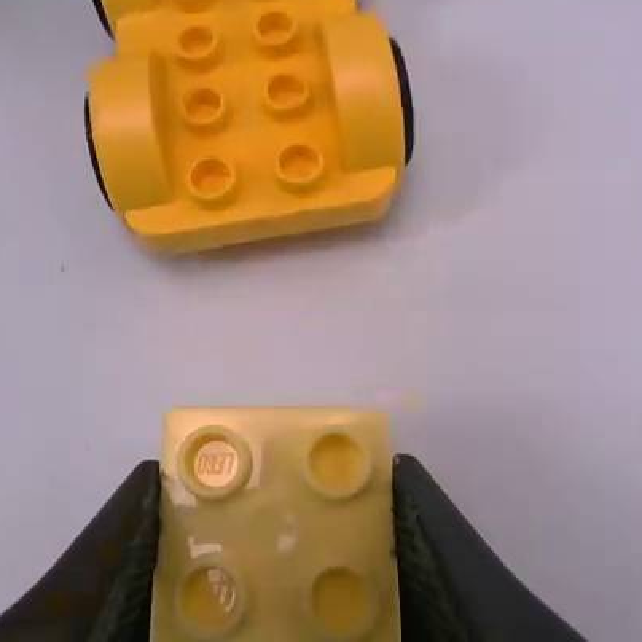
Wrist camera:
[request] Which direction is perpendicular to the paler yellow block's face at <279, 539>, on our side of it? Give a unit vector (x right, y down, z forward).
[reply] (0.07, -0.12, -0.99)
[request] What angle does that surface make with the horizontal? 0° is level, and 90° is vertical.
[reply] 12°
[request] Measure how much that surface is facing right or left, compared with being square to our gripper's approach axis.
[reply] 1° right
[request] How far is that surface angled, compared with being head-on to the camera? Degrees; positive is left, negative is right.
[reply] 0
